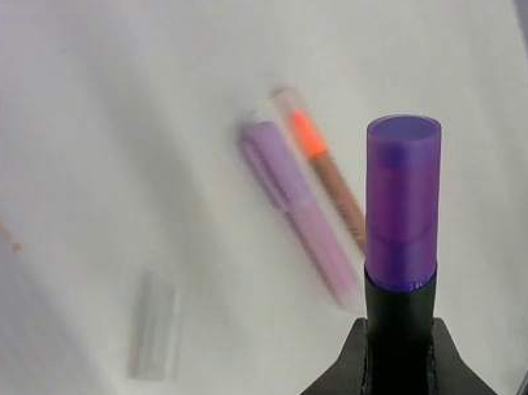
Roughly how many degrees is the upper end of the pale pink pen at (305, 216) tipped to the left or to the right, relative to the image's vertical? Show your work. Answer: Ends: upper (248, 124); lower (358, 303)
Result: To the left by 32 deg.
